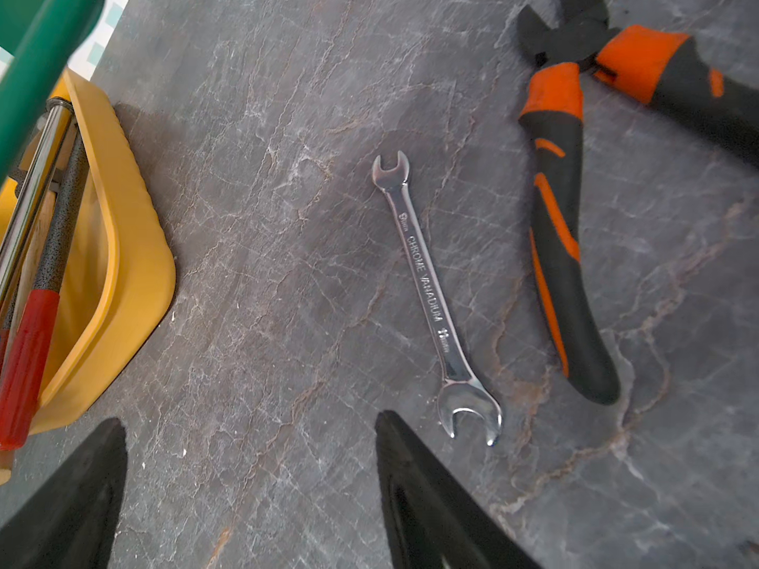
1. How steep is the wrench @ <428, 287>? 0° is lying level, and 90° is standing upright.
0°
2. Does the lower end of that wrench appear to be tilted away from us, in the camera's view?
Nope
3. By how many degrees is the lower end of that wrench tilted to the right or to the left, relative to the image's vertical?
Right by 18°
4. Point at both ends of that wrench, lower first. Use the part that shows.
<480, 447> and <384, 153>
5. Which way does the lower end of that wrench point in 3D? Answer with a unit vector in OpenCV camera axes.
[0.25, 0.95, -0.20]
